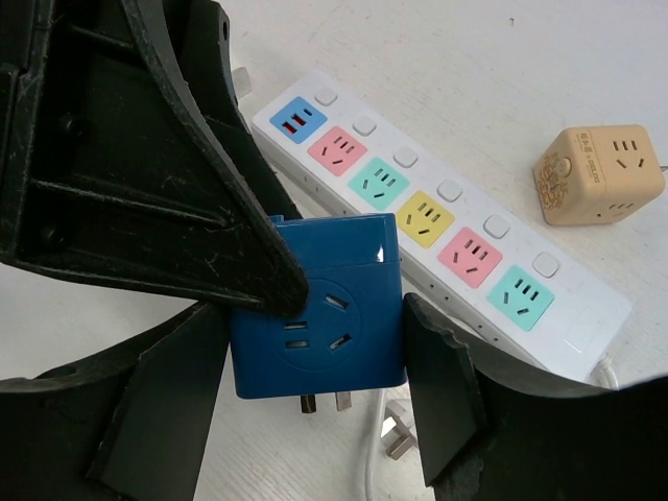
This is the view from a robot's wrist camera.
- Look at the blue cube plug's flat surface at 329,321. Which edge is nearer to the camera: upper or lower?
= upper
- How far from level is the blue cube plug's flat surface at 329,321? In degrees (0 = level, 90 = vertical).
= 26°
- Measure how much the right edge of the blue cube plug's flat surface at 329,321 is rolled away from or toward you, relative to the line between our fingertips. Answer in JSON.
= {"direction": "none", "degrees": 0}
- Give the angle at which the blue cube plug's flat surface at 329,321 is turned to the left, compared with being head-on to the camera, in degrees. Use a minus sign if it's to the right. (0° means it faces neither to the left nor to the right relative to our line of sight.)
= 1
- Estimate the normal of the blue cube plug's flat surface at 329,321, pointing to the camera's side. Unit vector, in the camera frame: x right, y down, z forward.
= (-0.01, 0.08, -1.00)
